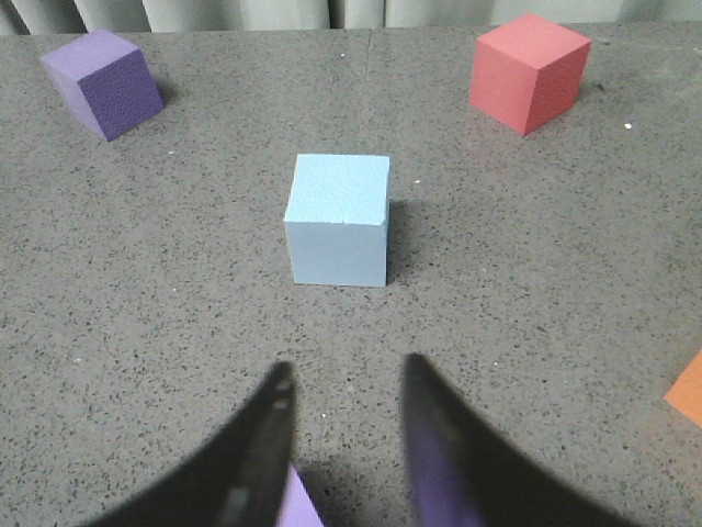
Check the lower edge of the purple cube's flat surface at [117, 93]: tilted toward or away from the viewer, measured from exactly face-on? Away from the viewer.
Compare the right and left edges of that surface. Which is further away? The right edge.
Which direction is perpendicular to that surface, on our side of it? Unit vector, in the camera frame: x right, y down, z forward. (0.76, 0.48, -0.44)
